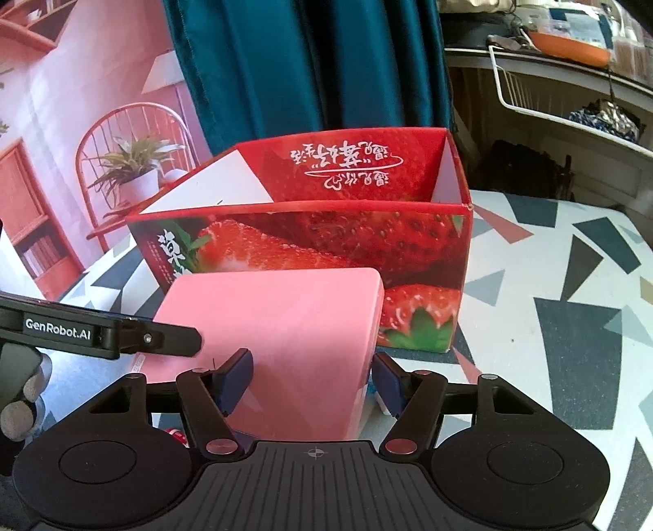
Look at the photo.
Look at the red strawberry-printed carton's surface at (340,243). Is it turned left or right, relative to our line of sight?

left

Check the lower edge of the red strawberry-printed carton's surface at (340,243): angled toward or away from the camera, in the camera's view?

away

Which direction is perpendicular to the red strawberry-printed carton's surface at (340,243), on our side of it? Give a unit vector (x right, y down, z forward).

x=-0.31, y=0.59, z=-0.75

